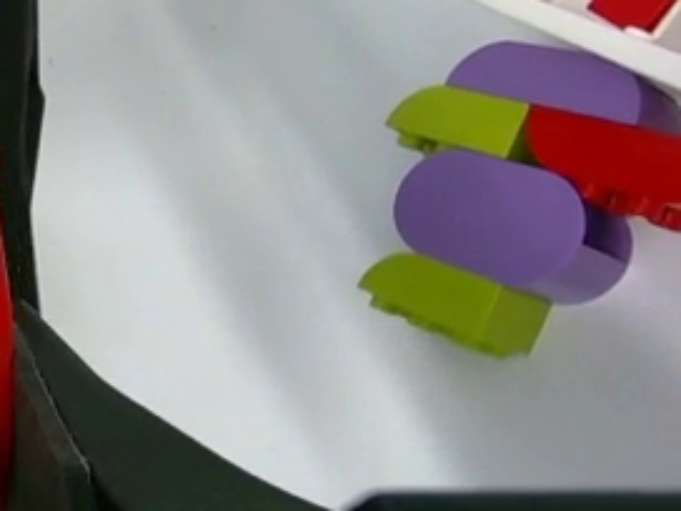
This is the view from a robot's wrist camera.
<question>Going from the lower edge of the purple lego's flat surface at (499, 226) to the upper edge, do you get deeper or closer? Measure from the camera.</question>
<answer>deeper</answer>
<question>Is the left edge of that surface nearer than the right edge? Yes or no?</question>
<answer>no</answer>
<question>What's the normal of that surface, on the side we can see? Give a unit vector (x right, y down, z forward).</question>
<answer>x=-0.55, y=-0.20, z=-0.81</answer>
